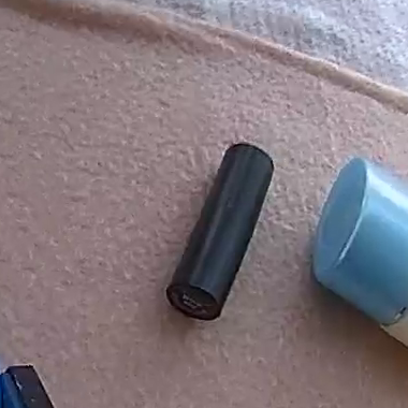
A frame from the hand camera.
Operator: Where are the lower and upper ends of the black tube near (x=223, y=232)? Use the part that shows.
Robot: (x=189, y=318) and (x=252, y=145)
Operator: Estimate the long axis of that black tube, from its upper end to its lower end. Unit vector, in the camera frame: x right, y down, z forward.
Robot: [-0.31, 0.76, -0.57]
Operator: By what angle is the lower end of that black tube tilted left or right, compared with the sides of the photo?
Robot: 20° left.
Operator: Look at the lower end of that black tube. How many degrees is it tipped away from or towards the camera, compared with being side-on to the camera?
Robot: 34° towards the camera.
